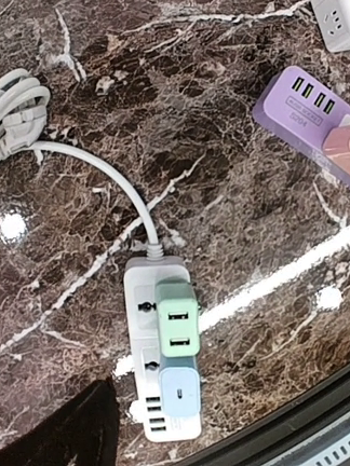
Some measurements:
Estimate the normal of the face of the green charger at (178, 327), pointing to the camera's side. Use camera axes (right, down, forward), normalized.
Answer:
[0.05, 0.13, -0.99]
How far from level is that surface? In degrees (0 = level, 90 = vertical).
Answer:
1°
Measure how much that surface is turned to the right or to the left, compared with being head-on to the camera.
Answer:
to the right by 4°
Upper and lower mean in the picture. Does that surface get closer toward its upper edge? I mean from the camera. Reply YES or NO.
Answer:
YES
